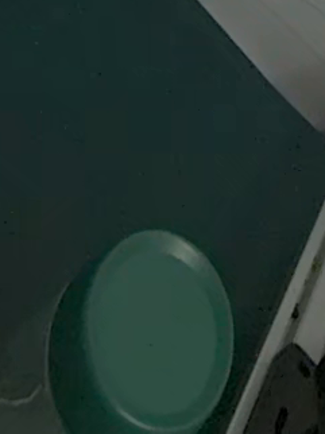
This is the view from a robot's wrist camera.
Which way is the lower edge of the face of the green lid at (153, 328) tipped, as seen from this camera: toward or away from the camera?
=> Toward.
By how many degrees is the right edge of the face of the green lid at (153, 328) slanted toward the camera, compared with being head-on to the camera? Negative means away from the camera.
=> -40
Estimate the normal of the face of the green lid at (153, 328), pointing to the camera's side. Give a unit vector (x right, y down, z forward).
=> x=0.60, y=-0.43, z=-0.68
